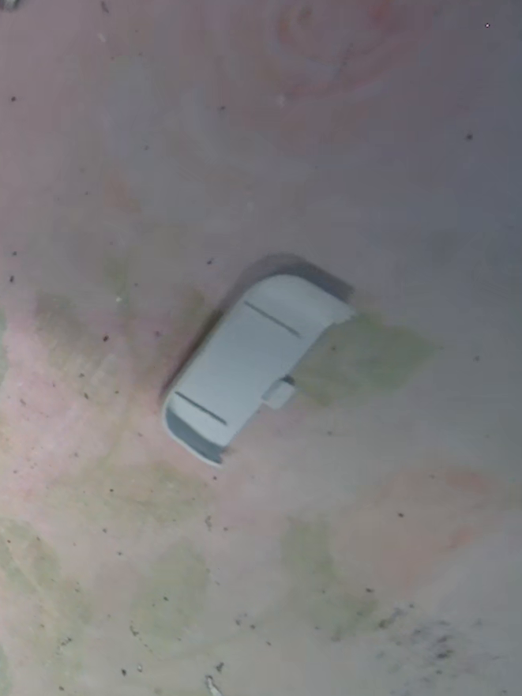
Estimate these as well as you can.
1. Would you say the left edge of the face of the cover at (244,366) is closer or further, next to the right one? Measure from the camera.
closer
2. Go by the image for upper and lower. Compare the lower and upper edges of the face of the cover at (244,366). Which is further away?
lower
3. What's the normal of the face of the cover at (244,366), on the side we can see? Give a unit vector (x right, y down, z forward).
(0.43, 0.13, -0.90)
